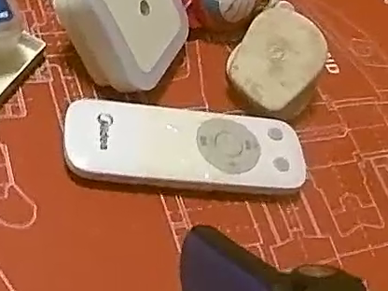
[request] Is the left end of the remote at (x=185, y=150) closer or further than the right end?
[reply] Closer
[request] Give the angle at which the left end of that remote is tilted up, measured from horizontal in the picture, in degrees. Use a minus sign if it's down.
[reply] 4
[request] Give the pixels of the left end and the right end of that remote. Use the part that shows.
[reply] (x=62, y=139) and (x=308, y=158)
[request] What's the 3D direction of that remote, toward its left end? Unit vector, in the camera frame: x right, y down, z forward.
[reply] (-0.95, -0.08, -0.31)
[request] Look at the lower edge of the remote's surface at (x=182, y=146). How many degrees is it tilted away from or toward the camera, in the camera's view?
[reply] Toward by 34 deg
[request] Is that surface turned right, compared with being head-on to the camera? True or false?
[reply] True
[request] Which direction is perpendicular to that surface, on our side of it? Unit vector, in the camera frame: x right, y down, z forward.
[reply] (0.30, -0.54, -0.79)
